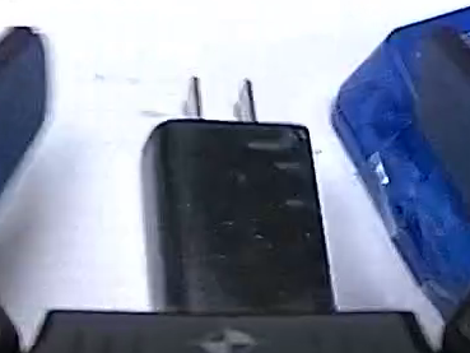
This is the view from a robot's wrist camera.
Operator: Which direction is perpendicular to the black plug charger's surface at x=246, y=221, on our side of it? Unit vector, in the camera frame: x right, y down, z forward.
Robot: x=0.24, y=-0.37, z=-0.90
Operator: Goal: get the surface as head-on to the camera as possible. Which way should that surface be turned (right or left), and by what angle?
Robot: Turn it left by 16 deg
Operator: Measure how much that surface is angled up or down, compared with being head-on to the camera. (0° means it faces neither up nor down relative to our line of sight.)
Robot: Up by 20 deg
